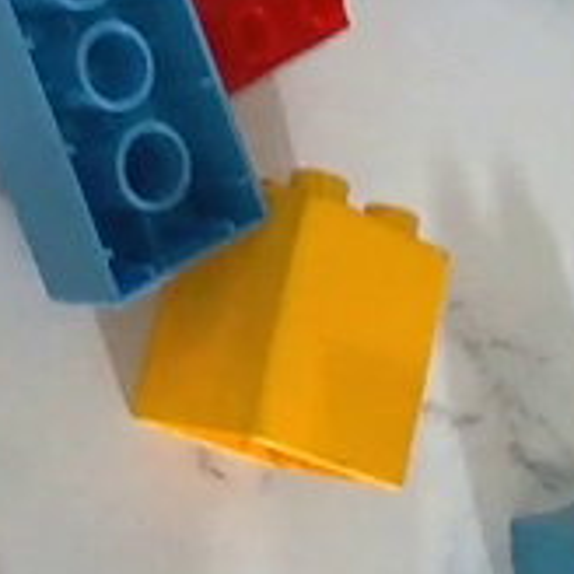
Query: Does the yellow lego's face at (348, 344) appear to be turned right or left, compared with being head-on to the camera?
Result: right
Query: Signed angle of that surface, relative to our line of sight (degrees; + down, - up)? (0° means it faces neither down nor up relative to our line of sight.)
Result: 3
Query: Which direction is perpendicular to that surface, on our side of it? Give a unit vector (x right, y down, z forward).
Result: [0.63, 0.01, -0.78]
